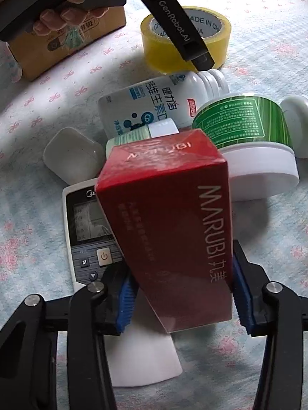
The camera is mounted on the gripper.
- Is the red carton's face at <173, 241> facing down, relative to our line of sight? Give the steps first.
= Normal (right, down, forward): (0.00, 0.55, -0.83)
Result: Yes.
